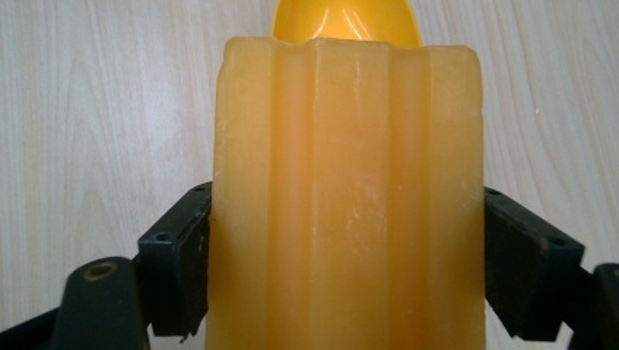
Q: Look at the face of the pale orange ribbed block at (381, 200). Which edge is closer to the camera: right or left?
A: The left edge.
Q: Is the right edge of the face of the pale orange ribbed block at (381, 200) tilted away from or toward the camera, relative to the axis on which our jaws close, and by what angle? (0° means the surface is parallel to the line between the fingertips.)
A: Away from the camera by 5 deg.
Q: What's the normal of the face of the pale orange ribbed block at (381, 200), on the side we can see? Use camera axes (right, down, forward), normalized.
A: (0.10, -0.05, -0.99)
